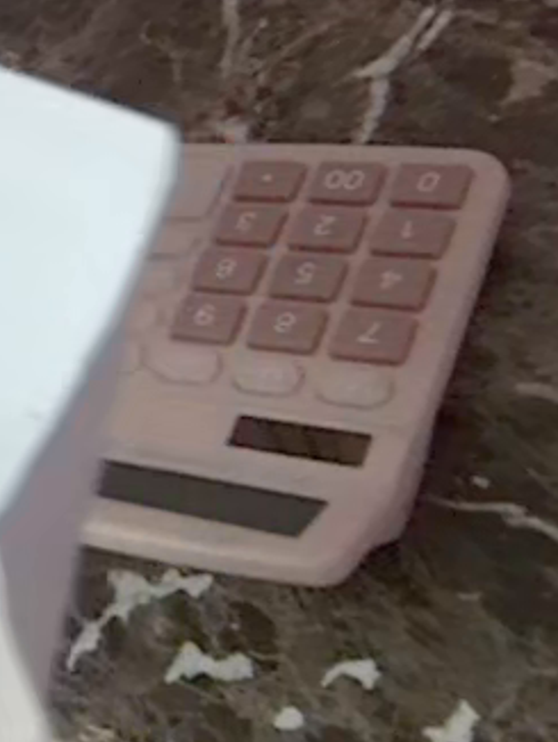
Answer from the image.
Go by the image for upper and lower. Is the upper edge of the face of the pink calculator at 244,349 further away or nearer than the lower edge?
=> Further away.
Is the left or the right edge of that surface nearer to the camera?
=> The right edge.
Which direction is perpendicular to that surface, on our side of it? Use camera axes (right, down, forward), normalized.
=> (-0.25, -0.62, -0.74)
